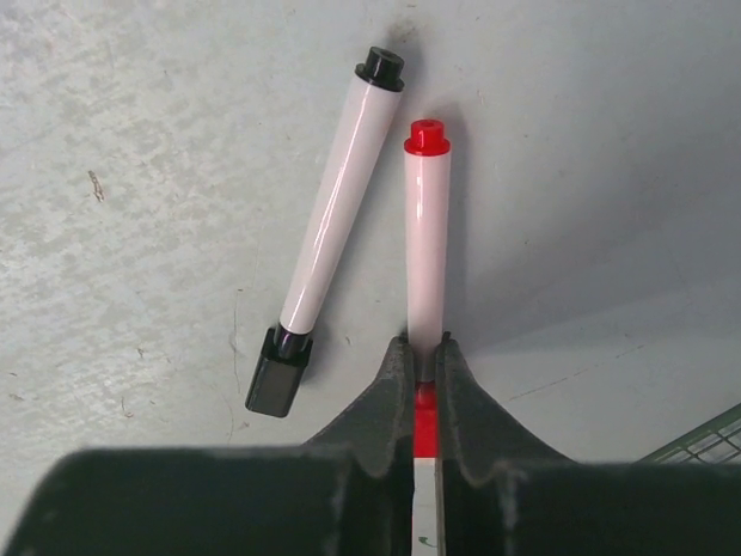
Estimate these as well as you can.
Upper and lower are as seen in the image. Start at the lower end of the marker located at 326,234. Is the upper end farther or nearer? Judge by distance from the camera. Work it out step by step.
Ends: upper 388,51; lower 266,414
Axis, lower to upper (right, down, forward): [0.31, -0.76, -0.57]
Result: Nearer
